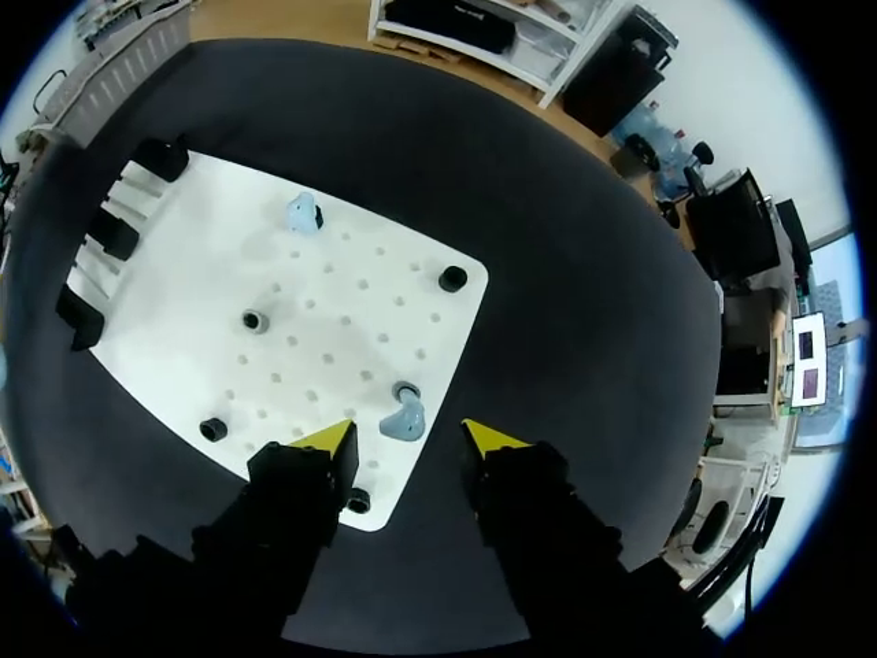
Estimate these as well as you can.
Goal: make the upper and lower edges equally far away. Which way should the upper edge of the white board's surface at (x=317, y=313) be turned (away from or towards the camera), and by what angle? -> Turn it towards the camera by 10 deg.
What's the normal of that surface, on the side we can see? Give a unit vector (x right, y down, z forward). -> [0.25, -0.12, -0.96]
